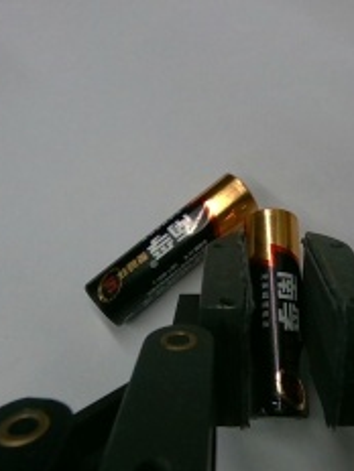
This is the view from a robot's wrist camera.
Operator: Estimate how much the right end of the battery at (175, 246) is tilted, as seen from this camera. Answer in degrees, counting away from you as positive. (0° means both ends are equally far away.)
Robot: 6
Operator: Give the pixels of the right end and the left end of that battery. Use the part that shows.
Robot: (245, 185) and (102, 309)
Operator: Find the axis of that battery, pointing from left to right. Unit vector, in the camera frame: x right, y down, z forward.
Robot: (0.75, -0.65, 0.13)
